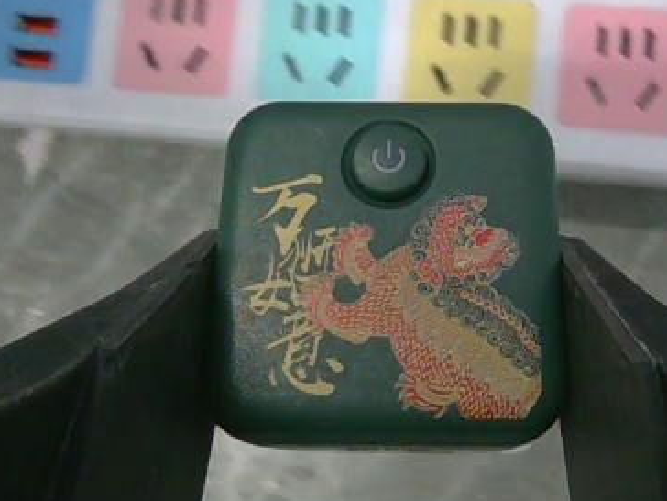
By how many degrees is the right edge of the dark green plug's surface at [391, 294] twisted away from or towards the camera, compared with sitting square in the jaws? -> 0 deg
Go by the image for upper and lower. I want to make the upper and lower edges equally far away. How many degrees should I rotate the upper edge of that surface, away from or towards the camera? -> turn it 5 deg towards the camera
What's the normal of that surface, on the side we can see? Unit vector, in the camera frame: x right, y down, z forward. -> (-0.12, -0.14, -0.98)
